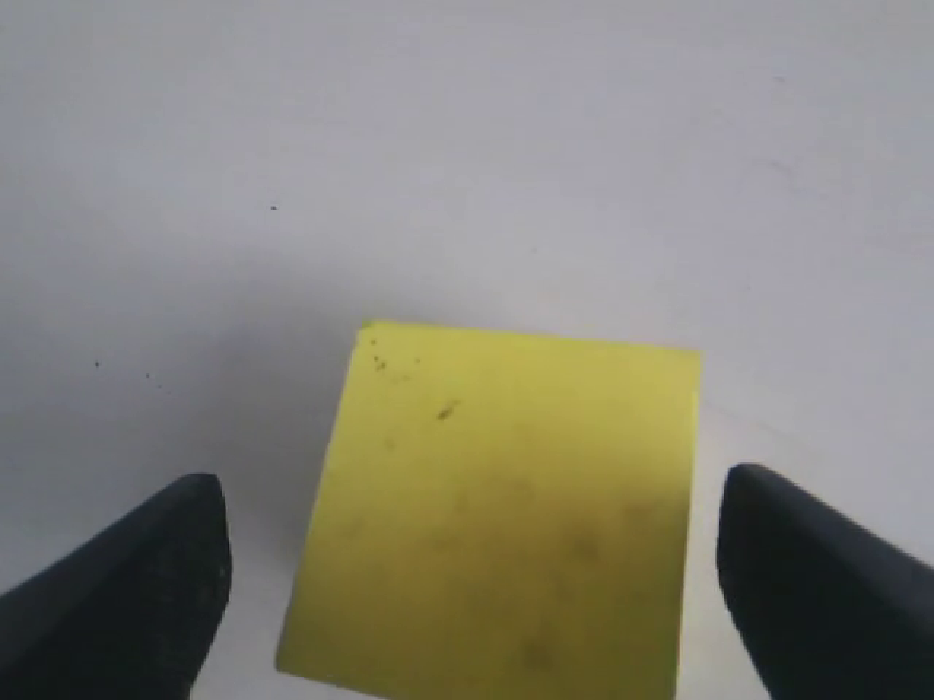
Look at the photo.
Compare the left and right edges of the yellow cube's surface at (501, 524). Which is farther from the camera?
Left

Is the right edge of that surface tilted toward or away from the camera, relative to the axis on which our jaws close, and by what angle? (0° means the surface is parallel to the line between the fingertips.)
15 deg toward

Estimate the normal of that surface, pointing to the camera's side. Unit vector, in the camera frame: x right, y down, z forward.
x=-0.23, y=-0.32, z=-0.92

